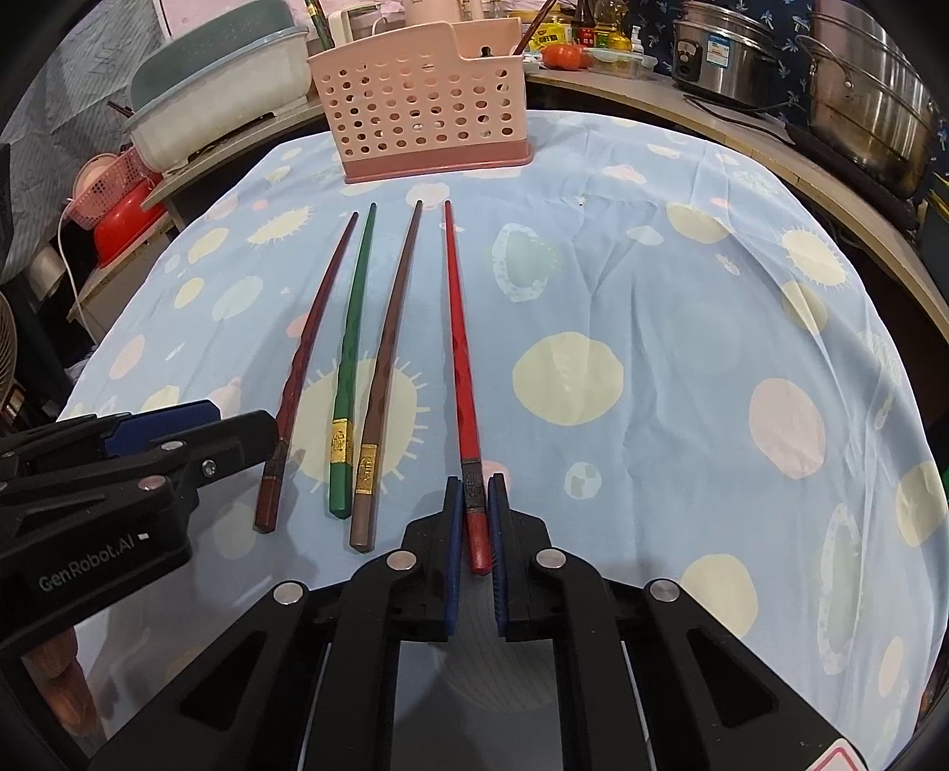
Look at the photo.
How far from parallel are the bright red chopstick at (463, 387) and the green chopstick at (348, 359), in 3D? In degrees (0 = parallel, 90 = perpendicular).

2 degrees

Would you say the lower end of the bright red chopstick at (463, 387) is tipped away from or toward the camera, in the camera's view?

Toward

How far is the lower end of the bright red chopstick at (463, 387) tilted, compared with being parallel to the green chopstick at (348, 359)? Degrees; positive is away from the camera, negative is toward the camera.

0

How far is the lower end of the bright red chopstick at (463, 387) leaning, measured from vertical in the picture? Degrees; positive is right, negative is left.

5

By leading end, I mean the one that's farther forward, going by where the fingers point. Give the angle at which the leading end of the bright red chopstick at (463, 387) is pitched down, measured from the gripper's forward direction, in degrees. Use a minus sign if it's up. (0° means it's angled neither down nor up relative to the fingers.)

-41

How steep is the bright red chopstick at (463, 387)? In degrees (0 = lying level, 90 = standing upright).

2 degrees

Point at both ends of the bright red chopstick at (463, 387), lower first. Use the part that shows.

(482, 575) and (447, 200)

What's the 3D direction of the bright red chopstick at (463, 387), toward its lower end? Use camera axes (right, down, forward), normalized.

(0.09, 0.80, -0.60)

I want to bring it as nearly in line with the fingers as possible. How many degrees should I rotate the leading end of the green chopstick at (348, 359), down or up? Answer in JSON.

{"turn": "down", "degrees": 41}

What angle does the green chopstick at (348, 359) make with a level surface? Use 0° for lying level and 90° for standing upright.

1 degree

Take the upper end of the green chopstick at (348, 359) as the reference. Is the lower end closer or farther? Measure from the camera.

Closer

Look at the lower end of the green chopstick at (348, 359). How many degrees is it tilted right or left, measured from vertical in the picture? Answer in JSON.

{"direction": "left", "degrees": 6}

